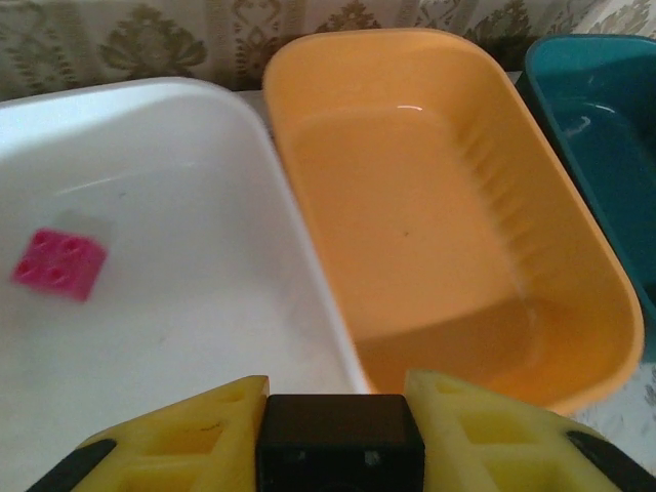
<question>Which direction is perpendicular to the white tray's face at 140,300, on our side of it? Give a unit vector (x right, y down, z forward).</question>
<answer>(0.15, -0.40, -0.91)</answer>
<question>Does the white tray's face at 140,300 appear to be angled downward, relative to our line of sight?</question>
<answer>nope</answer>
